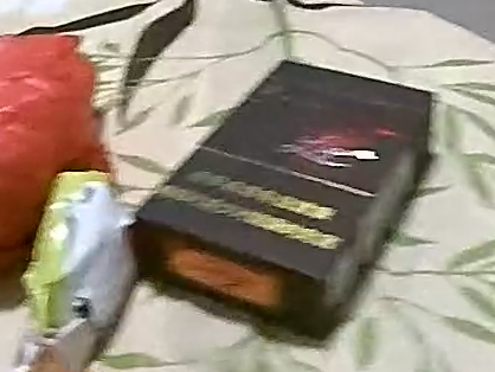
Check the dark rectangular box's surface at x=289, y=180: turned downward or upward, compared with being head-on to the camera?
Up.
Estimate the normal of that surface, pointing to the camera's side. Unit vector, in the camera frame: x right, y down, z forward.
x=-0.06, y=-0.77, z=-0.64
